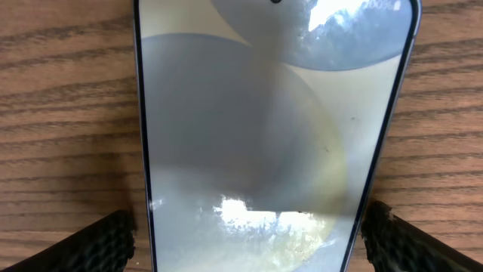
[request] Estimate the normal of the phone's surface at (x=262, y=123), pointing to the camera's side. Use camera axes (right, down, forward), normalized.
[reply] (-0.03, 0.34, -0.94)
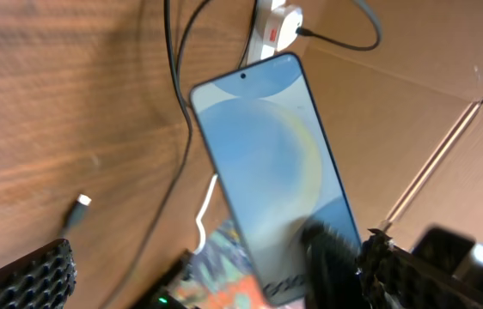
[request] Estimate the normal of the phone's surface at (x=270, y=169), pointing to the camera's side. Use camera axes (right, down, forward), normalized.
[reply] (0.15, 0.07, -0.99)
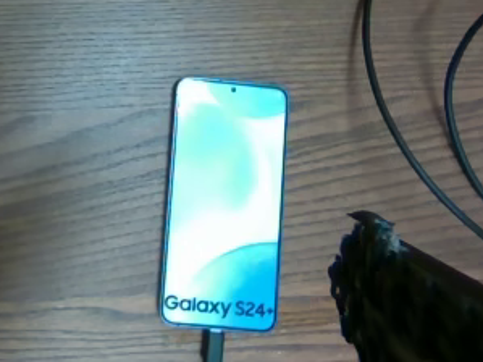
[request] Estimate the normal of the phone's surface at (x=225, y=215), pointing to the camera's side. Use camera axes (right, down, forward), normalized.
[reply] (0.36, 0.09, -0.93)
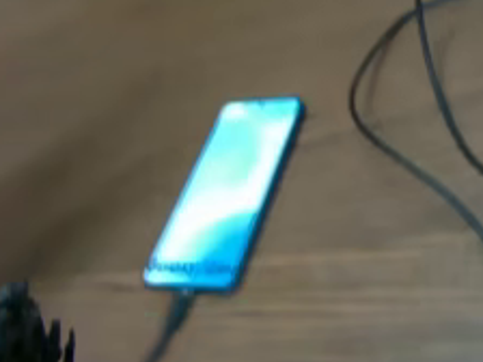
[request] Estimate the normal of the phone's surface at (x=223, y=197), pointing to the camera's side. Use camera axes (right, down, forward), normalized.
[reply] (-0.50, -0.56, -0.66)
